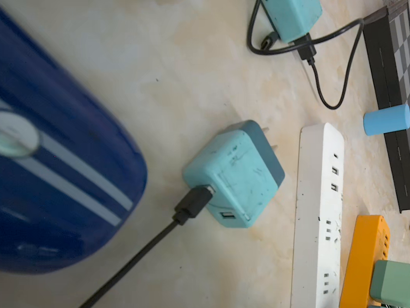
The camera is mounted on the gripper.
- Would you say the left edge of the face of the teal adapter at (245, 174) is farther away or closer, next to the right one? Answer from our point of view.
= closer
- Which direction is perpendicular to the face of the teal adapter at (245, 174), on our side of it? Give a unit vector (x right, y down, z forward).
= x=0.56, y=-0.15, z=-0.82
